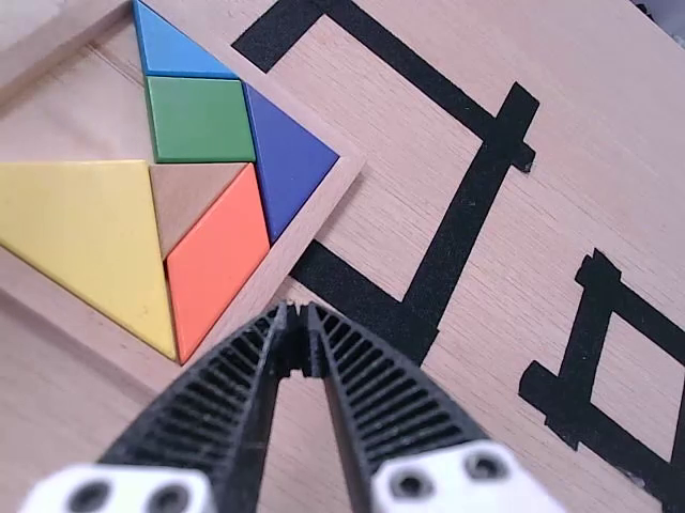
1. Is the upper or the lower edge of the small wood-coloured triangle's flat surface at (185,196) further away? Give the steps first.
Normal (right, down, forward): (0.36, -0.33, -0.87)
Result: The upper edge
